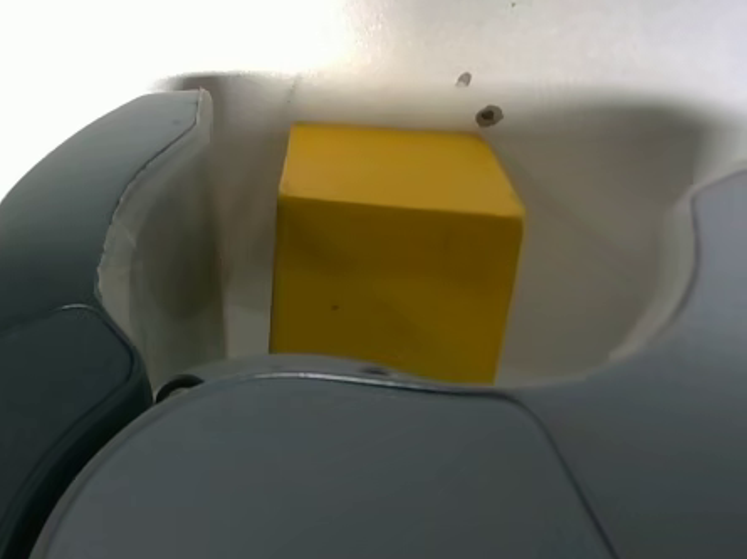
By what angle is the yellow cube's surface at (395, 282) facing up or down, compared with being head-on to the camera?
Down by 27 deg
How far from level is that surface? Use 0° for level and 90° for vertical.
5 deg
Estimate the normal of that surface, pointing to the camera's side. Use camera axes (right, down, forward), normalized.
(0.07, 0.46, -0.89)
